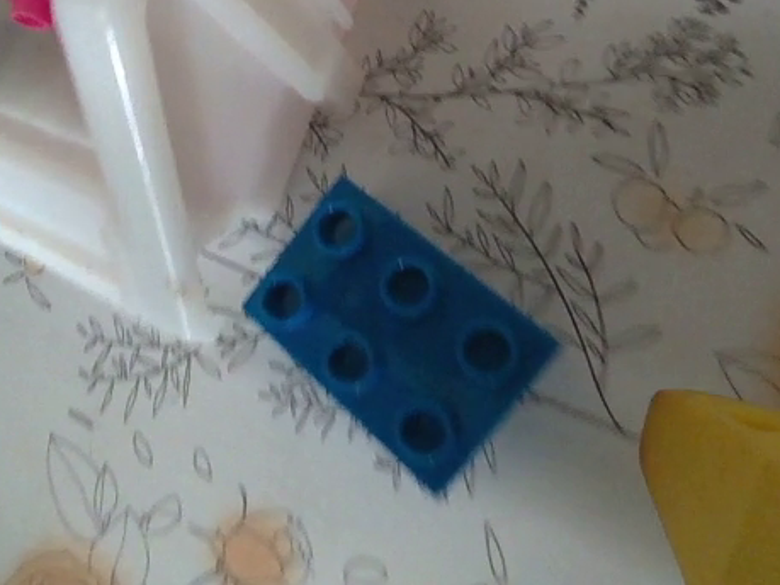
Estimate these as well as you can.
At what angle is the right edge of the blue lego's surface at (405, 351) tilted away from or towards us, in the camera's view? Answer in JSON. {"direction": "towards", "degrees": 16}
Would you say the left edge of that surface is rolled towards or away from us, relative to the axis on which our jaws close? Away.
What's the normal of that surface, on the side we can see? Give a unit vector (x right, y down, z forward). (-0.30, -0.09, -0.95)
